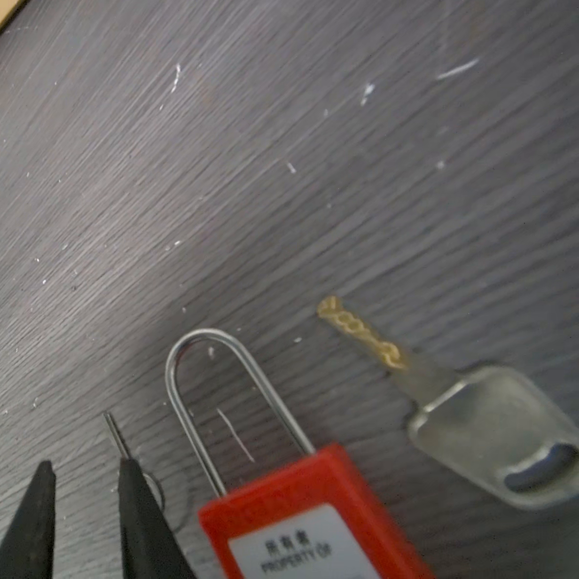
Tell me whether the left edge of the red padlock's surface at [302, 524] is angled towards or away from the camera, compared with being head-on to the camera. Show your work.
Normal (right, down, forward): x=-0.18, y=-0.18, z=-0.97
Result: Away from the camera.
